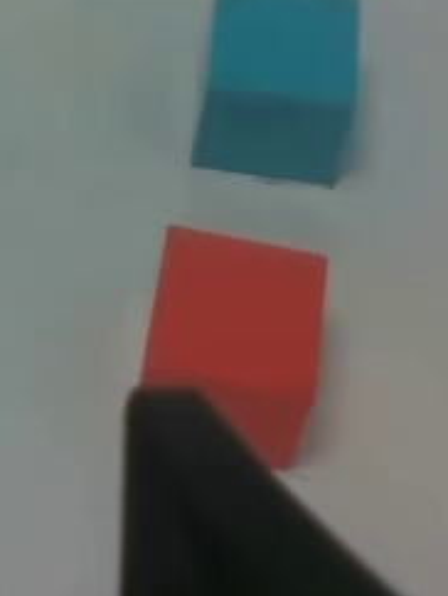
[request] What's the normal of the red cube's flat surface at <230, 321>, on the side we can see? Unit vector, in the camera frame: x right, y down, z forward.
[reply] (0.14, -0.49, -0.86)
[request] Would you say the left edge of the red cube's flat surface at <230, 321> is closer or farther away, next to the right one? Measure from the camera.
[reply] Closer
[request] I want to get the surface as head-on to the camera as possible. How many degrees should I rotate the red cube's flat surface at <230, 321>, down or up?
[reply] Turn it 29 degrees down
